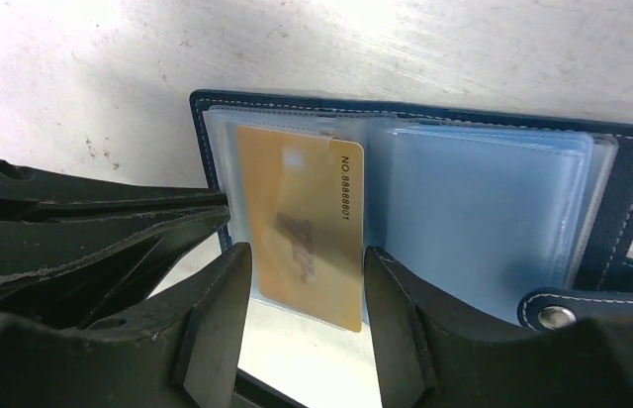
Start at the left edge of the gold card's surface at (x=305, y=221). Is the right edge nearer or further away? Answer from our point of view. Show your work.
Normal (right, down, forward): (-0.46, 0.45, -0.76)
Result: nearer

